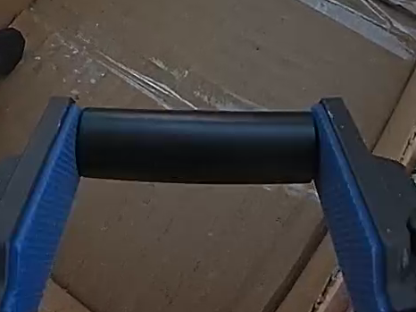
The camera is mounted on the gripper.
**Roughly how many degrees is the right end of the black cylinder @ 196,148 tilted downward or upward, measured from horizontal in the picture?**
Downward by 1°

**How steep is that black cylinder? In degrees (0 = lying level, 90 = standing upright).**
1°

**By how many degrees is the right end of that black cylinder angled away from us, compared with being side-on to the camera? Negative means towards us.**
-2

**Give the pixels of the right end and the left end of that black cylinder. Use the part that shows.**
317,147 and 76,143

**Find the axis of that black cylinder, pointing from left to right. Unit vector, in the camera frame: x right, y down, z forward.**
[1.00, 0.01, -0.02]

